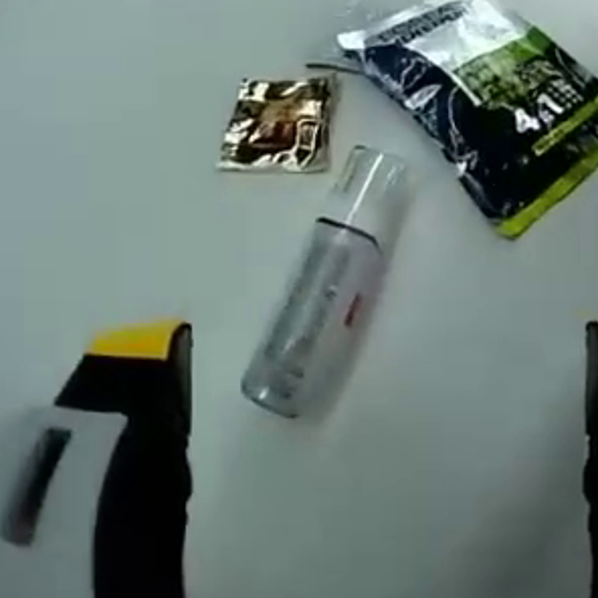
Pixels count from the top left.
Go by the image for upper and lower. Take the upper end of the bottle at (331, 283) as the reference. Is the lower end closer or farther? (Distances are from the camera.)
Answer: Closer.
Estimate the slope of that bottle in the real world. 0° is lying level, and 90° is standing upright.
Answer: 1 degree.
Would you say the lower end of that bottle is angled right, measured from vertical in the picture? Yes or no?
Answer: No.
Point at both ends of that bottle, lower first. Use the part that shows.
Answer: (278, 413) and (384, 151)
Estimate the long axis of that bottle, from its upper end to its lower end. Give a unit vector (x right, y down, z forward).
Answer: [-0.39, 0.91, -0.12]
